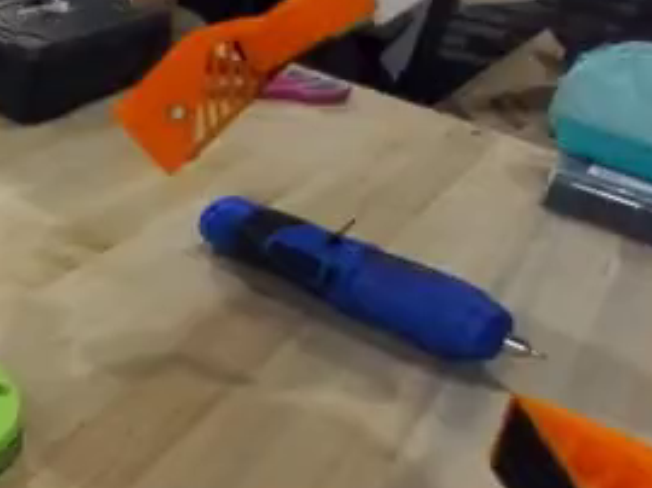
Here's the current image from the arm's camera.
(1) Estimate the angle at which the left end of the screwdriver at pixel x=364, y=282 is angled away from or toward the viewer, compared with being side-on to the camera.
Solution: Away by 15°
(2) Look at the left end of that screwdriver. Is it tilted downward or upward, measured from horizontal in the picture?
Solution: Up
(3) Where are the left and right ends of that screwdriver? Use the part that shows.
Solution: x=203, y=212 and x=540, y=359
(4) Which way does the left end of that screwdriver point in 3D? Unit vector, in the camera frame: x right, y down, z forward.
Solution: x=-0.87, y=-0.39, z=0.31
